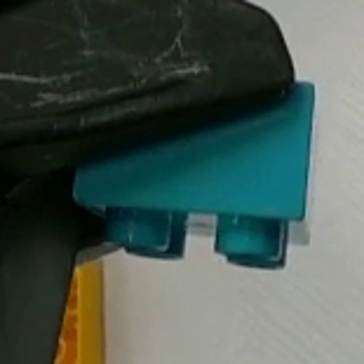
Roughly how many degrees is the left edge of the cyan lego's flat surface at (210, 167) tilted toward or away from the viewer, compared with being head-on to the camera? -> away from the viewer by 5 degrees
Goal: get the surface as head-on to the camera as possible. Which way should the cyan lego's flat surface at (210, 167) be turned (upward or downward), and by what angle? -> turn it downward by 8 degrees
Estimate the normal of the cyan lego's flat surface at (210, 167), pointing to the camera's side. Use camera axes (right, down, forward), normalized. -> x=-0.11, y=-0.13, z=-0.99
